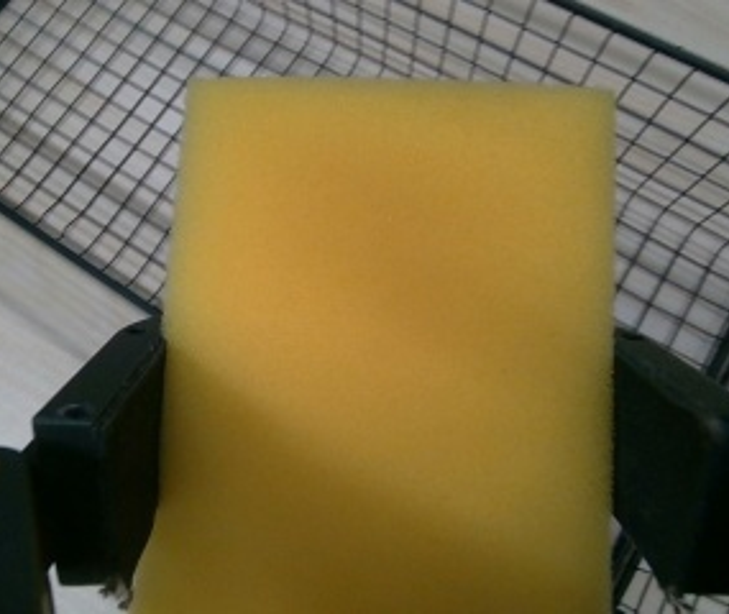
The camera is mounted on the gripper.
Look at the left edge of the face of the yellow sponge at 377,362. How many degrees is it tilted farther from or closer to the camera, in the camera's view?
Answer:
3° closer
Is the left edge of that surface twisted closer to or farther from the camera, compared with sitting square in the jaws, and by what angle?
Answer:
3° farther
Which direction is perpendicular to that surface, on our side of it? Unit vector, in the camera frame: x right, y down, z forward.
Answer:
[0.03, -0.06, -1.00]
